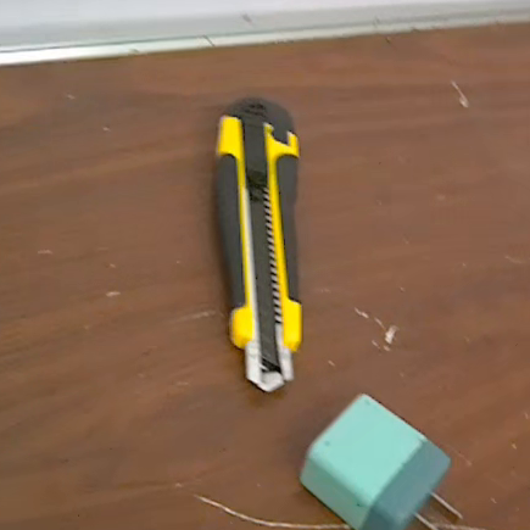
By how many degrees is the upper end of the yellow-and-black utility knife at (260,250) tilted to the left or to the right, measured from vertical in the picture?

3 deg to the left

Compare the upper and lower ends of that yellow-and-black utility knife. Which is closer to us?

the lower end

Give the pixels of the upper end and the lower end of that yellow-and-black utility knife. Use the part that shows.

(251,98) and (268,390)

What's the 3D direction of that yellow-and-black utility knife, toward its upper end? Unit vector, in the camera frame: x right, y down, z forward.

x=-0.04, y=-0.76, z=0.65

